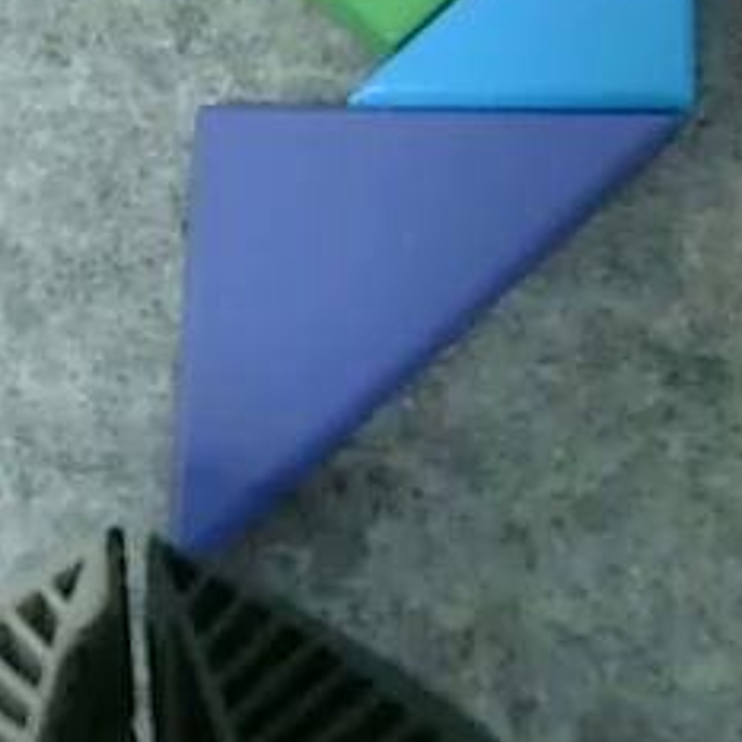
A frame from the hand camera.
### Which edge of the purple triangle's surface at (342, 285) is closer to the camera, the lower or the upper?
Lower

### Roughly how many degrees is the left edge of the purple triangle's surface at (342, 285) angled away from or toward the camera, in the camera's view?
3° away

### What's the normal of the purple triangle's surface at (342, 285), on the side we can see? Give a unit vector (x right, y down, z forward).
x=-0.03, y=-0.19, z=-0.98

